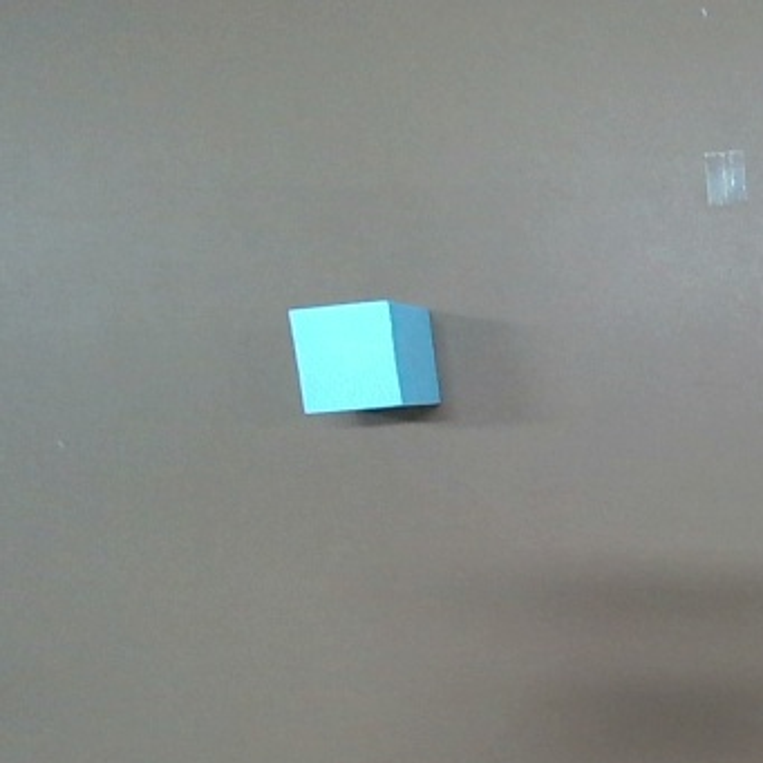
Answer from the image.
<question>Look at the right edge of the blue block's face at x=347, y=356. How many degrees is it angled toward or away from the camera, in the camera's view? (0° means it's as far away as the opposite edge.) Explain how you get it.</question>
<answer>Normal (right, down, forward): (-0.42, 0.01, -0.91)
Result: toward by 27°</answer>
